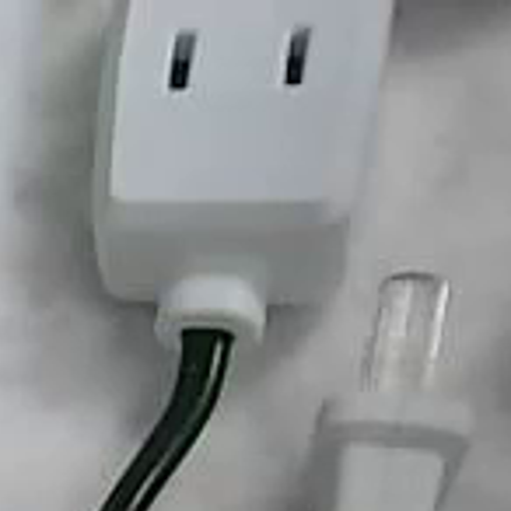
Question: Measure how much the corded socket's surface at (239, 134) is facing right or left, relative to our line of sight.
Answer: 1 degree left

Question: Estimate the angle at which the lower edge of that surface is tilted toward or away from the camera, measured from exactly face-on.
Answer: 32 degrees toward

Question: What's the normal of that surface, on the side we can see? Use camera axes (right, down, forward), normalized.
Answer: x=0.01, y=-0.48, z=-0.88

